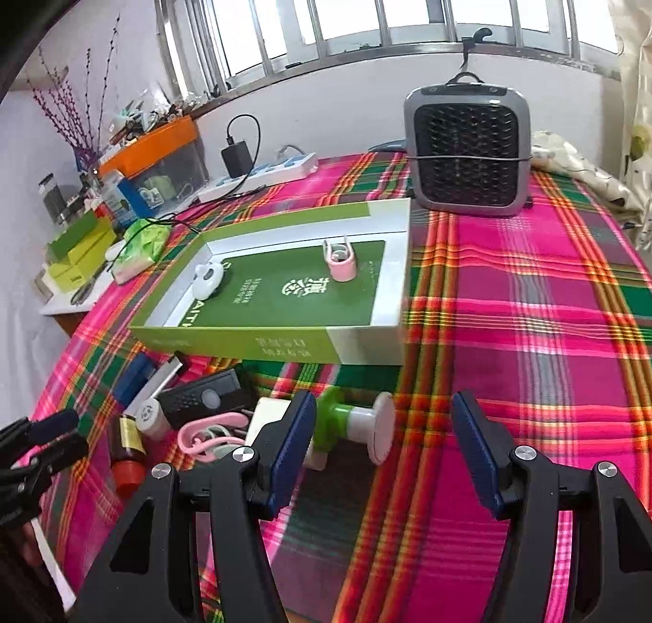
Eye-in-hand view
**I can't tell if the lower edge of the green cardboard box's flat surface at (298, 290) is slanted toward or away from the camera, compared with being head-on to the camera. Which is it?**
toward

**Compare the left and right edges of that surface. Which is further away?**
left

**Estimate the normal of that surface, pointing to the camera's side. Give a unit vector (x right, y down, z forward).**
[-0.28, -0.67, -0.68]

